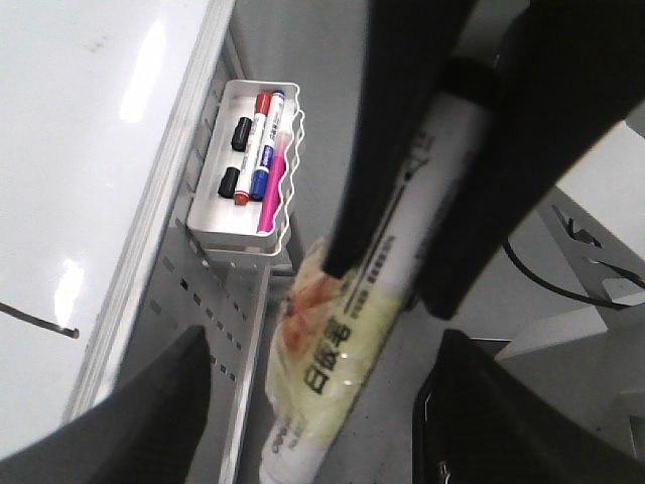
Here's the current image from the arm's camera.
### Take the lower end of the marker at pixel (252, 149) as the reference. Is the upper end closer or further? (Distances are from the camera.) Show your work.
Ends: upper (265, 91); lower (239, 204)
Axis, lower to upper (right, down, forward): (0.11, -0.87, 0.49)
Result: further

